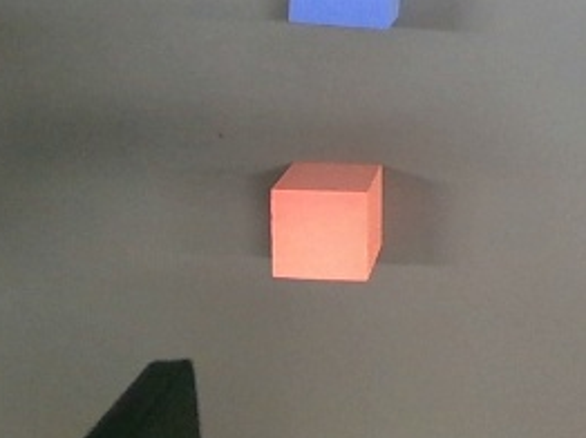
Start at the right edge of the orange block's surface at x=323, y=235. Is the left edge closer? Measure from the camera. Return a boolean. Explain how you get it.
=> Normal (right, down, forward): [-0.23, 0.35, -0.91]
Result: false
